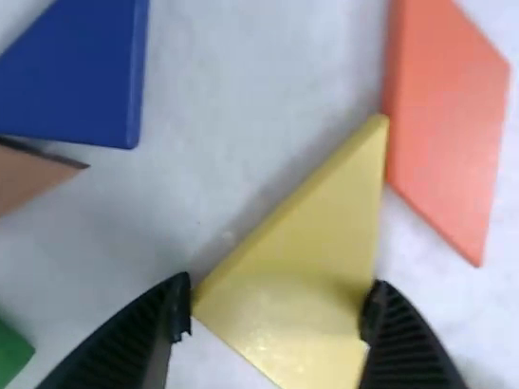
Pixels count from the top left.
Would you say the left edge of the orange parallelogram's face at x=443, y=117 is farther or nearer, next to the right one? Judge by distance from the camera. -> nearer
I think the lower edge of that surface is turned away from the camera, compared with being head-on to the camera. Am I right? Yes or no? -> yes
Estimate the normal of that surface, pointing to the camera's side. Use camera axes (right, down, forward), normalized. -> x=0.13, y=0.27, z=-0.96
